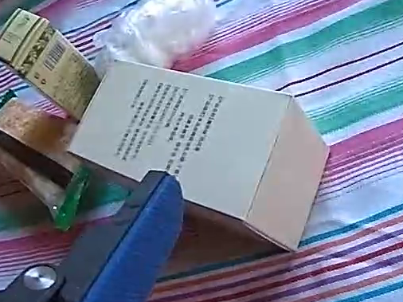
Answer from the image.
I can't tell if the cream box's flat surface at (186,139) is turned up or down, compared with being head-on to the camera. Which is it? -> Up.
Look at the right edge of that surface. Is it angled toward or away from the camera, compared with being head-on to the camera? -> Toward.
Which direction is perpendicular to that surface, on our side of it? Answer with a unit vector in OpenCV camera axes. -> x=-0.45, y=-0.40, z=-0.80
